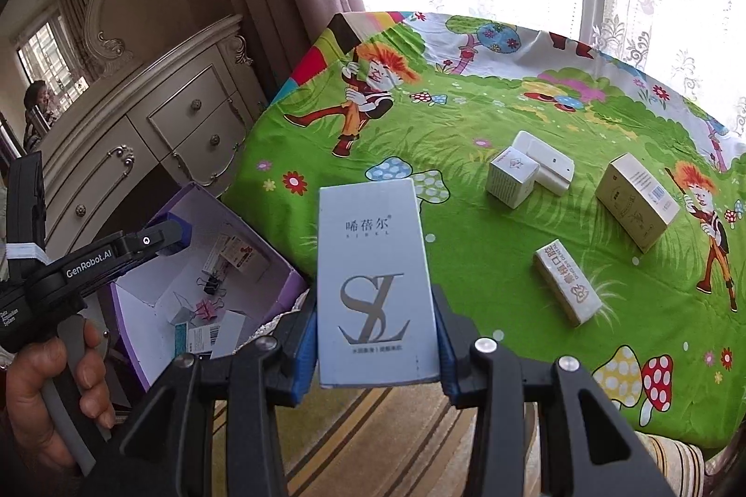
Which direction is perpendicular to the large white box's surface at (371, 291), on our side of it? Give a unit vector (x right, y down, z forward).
(-0.14, -0.38, -0.91)
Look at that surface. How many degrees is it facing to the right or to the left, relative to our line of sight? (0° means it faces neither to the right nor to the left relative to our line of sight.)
9° to the left
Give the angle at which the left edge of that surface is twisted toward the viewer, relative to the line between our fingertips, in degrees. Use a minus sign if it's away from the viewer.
-8
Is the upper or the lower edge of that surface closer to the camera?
The lower edge
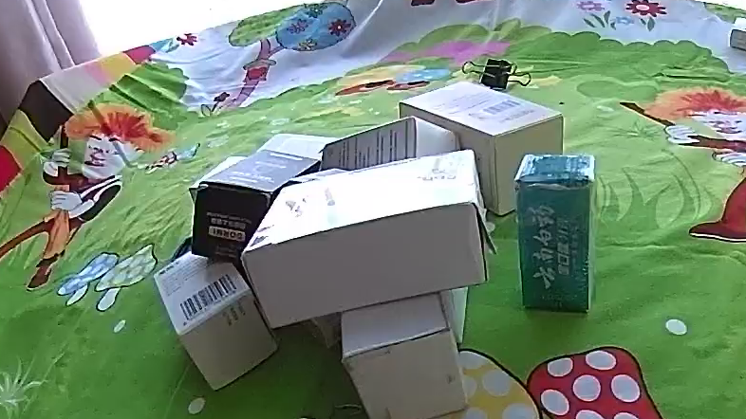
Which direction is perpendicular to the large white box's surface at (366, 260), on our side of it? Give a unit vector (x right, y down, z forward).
(-0.08, 0.32, -0.95)
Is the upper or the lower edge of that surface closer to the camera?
The upper edge
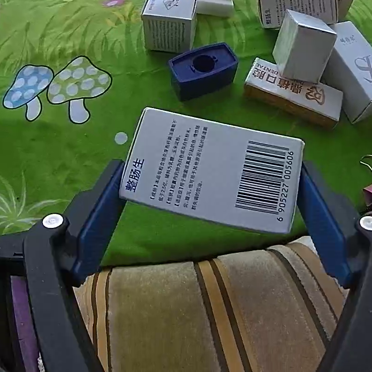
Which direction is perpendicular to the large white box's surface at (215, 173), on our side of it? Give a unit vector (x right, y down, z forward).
(-0.08, -0.15, -0.99)
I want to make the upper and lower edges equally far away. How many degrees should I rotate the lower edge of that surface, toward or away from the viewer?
Turn it 11° away from the viewer
